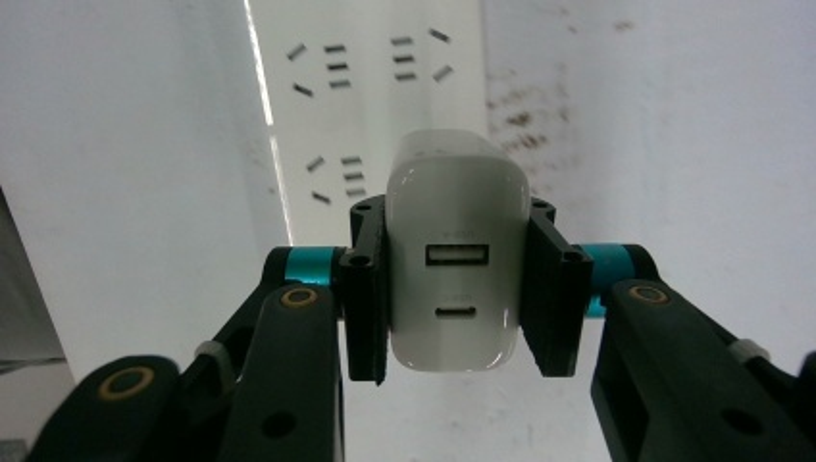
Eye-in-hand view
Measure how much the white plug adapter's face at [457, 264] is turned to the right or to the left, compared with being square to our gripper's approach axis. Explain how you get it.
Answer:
Normal (right, down, forward): (0.00, 0.29, -0.96)
Fingers: (-0.01, -0.31, 0.95)
Result: to the left by 1°
